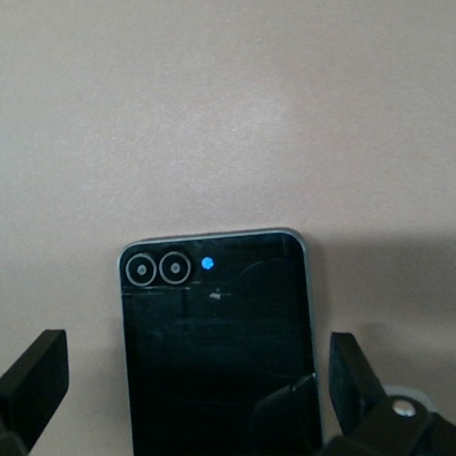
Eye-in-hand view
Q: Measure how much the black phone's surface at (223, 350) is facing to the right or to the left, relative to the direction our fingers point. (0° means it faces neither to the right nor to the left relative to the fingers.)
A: left by 9°
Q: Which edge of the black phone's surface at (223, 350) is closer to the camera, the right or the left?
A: right
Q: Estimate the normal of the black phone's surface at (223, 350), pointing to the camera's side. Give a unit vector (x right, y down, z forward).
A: (-0.16, 0.05, -0.99)
